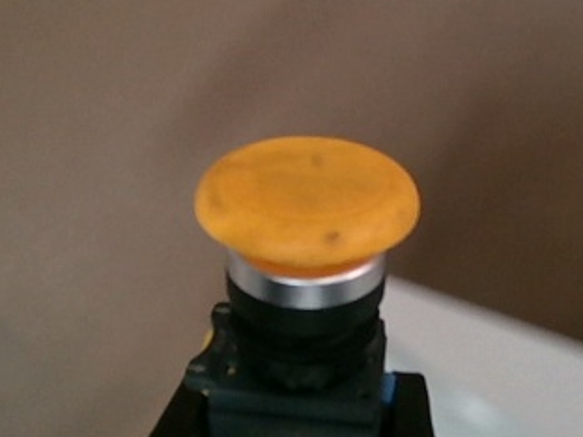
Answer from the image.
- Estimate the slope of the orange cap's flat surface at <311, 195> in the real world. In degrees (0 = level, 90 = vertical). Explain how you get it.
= Normal (right, down, forward): (-0.03, -0.81, -0.58)
Up: (-0.28, 0.40, -0.88)
Result: 79°
